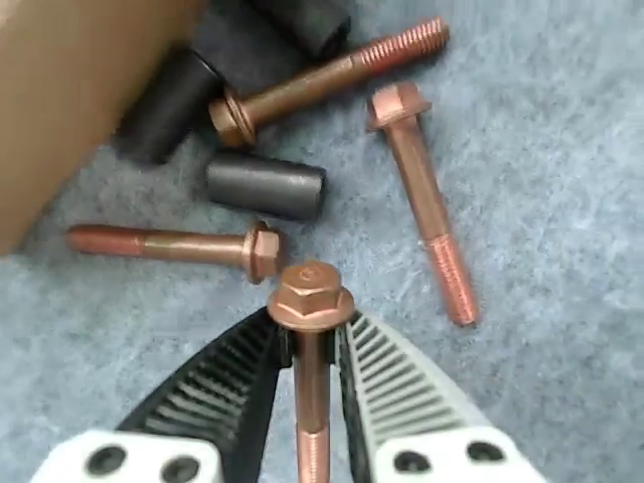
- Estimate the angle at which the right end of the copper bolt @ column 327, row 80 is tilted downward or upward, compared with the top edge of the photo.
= Up by 24°
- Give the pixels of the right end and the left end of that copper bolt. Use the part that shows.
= column 447, row 27 and column 215, row 129
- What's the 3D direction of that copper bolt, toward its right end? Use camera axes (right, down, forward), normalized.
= (0.92, -0.39, -0.04)
